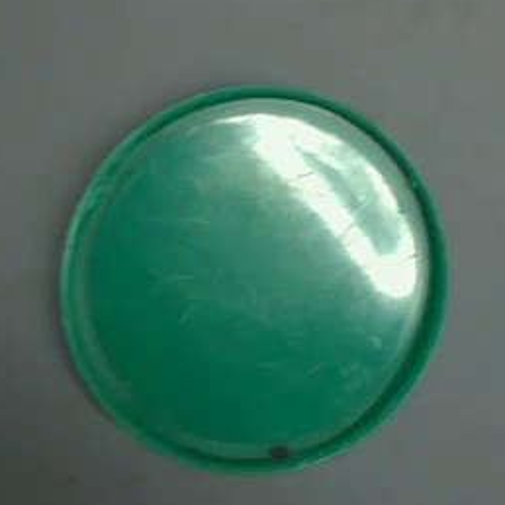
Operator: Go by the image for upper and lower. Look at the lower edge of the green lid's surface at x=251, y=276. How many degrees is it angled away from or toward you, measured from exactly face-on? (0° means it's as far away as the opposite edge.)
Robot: 5 degrees away.
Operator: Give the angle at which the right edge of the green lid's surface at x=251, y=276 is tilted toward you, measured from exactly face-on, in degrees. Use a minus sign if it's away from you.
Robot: -1
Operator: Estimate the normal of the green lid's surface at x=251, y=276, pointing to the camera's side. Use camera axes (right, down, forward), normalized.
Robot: (0.02, 0.07, -1.00)
